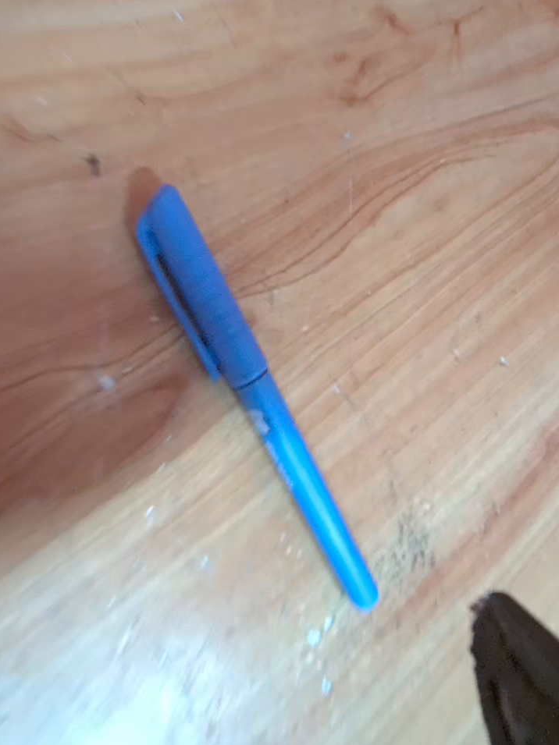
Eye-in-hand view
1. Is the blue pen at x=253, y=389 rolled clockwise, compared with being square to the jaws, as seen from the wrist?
no
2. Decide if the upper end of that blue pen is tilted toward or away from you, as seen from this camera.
toward
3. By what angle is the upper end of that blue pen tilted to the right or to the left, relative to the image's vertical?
29° left
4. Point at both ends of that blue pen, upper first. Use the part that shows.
x=145, y=197 and x=374, y=605
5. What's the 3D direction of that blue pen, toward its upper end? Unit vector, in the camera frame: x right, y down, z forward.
x=-0.48, y=-0.83, z=-0.28
